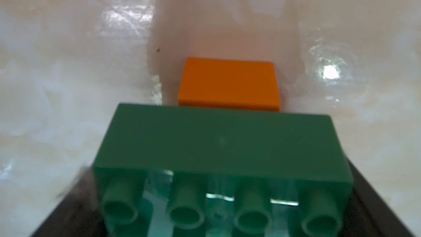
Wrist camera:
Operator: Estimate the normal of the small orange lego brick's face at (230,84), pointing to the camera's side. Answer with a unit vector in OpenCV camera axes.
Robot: [0.03, -0.54, -0.84]
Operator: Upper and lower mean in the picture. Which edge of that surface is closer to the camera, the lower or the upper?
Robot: Lower
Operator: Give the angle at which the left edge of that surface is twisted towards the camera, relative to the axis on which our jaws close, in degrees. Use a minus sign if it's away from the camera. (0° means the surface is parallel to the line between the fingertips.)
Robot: 2
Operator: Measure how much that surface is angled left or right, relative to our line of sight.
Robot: 5 degrees right
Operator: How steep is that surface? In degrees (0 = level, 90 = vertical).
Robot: 79 degrees
